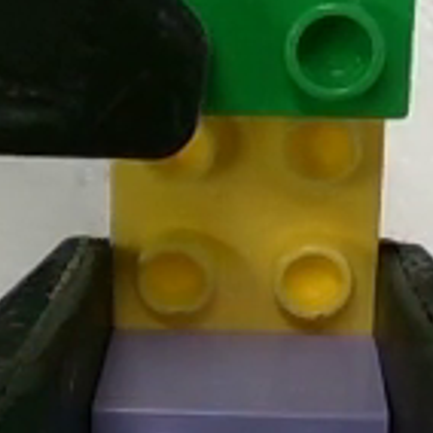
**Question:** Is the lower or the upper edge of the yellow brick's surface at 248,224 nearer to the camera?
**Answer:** Upper

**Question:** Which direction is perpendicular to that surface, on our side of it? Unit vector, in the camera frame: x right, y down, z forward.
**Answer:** x=-0.01, y=0.32, z=-0.95

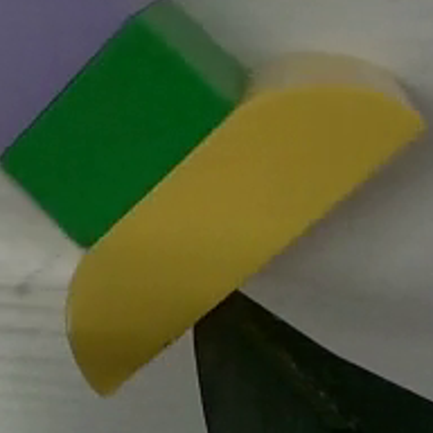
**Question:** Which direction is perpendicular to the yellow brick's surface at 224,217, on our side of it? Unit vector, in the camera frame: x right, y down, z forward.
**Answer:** x=-0.02, y=0.35, z=-0.94

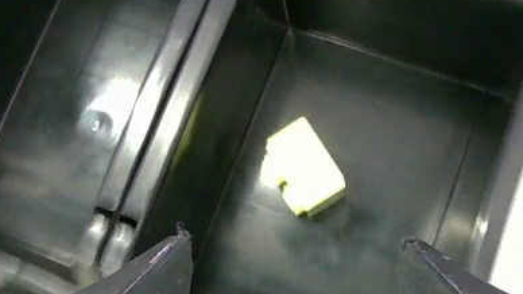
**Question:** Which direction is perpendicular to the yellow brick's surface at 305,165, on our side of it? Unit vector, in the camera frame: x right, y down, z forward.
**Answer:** x=-0.14, y=-0.29, z=-0.95

